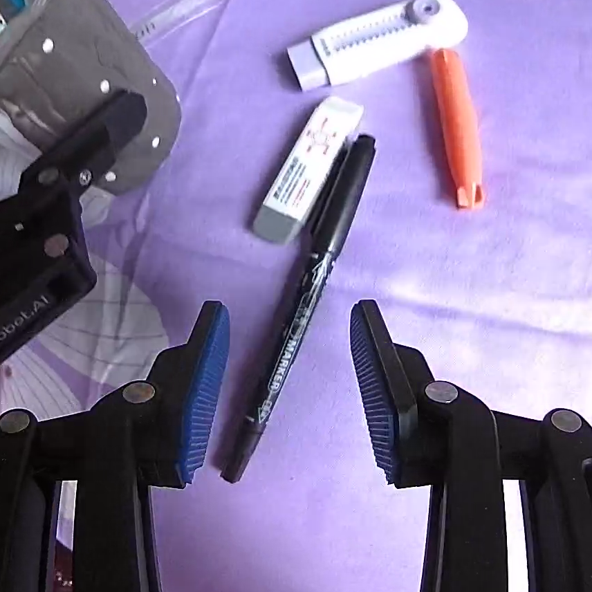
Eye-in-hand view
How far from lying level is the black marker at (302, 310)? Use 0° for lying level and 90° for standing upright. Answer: 3 degrees
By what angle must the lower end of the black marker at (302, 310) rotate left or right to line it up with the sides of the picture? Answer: turn it 22 degrees right
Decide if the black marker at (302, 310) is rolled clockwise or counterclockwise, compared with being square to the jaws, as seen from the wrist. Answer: clockwise
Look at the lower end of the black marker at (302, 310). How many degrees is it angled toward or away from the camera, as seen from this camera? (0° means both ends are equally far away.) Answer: 4 degrees away
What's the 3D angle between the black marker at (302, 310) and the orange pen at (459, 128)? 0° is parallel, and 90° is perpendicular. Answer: 22 degrees
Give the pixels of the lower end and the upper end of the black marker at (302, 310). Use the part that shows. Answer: (230, 482) and (367, 135)
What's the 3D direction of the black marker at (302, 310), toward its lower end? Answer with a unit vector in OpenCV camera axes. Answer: [-0.36, 0.93, 0.03]
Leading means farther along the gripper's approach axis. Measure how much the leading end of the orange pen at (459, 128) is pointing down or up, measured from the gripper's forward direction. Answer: 60 degrees up
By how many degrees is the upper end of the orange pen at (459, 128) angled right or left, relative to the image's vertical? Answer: 10 degrees left
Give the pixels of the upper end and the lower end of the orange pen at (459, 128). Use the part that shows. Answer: (444, 48) and (470, 208)
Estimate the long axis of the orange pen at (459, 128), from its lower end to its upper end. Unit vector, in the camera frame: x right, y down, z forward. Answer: [-0.01, -1.00, 0.05]
